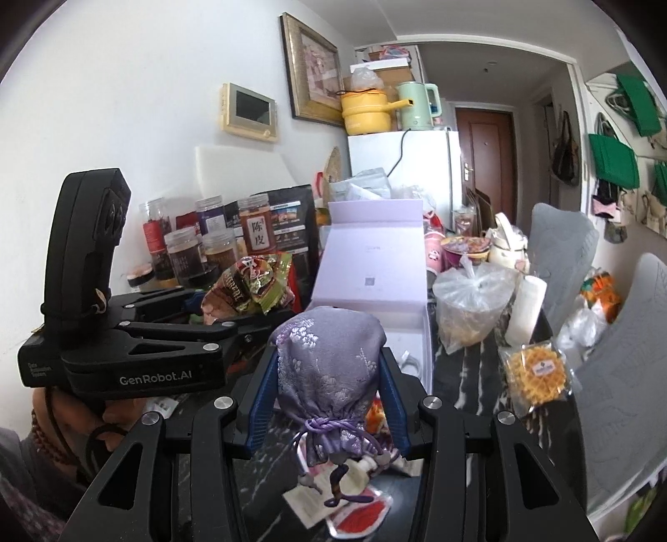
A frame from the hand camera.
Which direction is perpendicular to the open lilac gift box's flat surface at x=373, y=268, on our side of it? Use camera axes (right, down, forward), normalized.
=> x=-0.22, y=-0.61, z=-0.76
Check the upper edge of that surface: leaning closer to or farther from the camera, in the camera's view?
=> Farther from the camera
